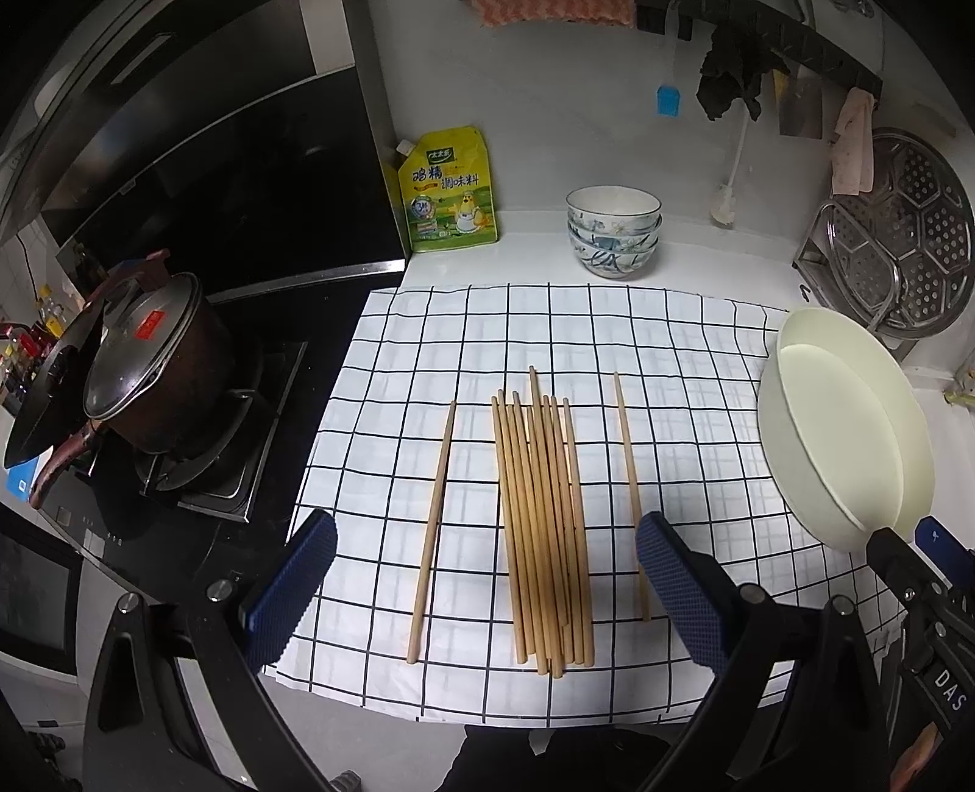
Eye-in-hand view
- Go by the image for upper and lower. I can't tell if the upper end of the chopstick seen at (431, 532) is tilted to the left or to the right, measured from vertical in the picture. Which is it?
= to the right
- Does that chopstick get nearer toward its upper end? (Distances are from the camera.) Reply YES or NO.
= NO
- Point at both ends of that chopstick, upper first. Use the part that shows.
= (454, 400) and (411, 664)
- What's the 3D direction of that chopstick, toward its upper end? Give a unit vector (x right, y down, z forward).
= x=0.11, y=-0.82, z=0.56
